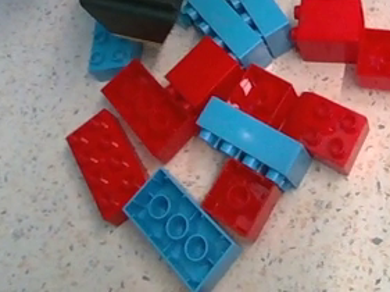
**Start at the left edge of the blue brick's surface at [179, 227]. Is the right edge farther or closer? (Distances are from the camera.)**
closer

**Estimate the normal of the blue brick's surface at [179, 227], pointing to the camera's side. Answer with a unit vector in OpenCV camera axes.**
x=-0.35, y=-0.27, z=-0.90

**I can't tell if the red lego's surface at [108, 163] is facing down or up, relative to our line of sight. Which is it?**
up

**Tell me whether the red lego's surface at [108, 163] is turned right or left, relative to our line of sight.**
left

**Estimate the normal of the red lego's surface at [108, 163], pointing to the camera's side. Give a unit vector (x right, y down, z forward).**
x=-0.34, y=-0.30, z=-0.89

